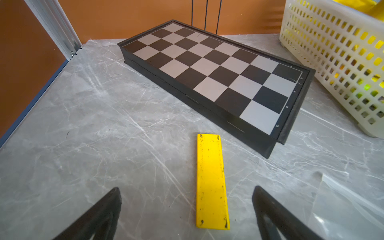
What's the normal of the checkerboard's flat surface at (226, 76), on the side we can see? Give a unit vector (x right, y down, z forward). x=0.02, y=-0.60, z=-0.80
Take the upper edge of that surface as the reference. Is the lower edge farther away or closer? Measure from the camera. closer
